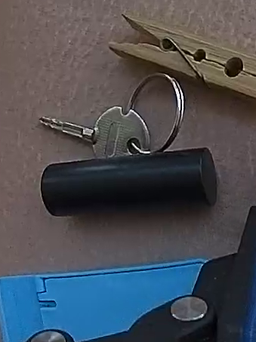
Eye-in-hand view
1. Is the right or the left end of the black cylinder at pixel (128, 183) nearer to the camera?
Right.
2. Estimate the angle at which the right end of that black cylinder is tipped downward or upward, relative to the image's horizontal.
6 deg up.
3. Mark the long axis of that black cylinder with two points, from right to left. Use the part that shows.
(216, 173) and (40, 191)
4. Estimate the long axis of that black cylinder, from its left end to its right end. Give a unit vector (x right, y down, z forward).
x=0.91, y=-0.11, z=-0.39
